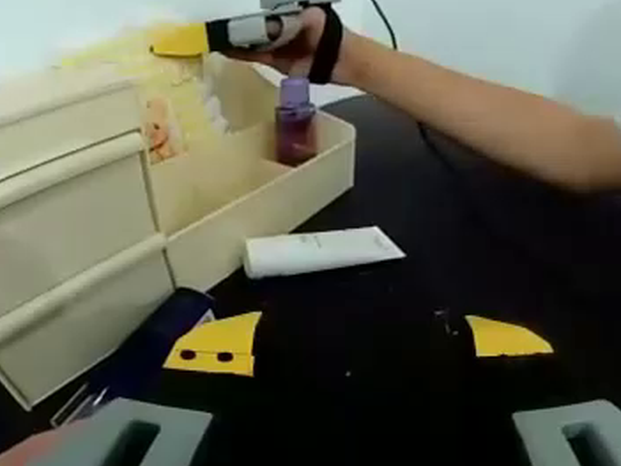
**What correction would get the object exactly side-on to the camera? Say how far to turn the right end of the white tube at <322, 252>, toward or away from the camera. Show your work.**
Ends: right <402, 241>; left <243, 260>
Axis, left to right (right, down, forward): [0.91, -0.09, 0.40]
Result: Turn it toward the camera by 26°.

